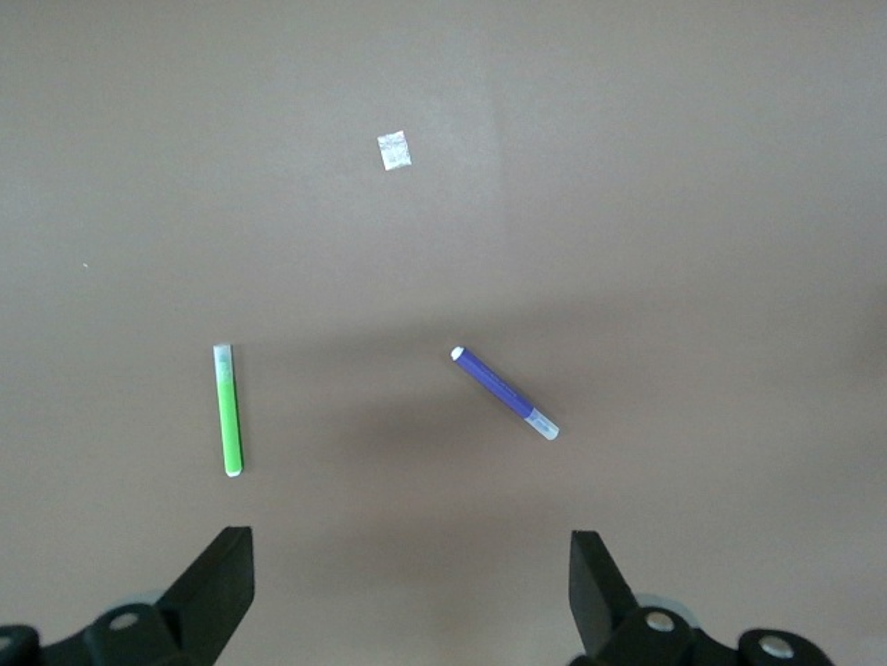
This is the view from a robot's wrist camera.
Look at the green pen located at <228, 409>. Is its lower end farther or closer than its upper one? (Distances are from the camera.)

Farther

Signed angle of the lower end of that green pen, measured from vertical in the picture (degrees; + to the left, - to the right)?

-5

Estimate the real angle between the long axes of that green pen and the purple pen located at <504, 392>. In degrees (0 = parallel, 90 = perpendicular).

48 degrees

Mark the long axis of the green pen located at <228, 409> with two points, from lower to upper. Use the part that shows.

<234, 476> and <222, 344>

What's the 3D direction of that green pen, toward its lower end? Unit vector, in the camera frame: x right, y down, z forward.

[0.02, 0.99, 0.15]

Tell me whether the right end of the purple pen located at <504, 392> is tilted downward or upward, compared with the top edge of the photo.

Down

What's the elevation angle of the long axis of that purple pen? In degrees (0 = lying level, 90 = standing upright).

0 degrees

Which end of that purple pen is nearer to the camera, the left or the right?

Left

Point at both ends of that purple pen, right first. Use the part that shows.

<556, 436> and <453, 349>

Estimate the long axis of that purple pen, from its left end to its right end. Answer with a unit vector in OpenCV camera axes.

[0.76, 0.64, 0.14]

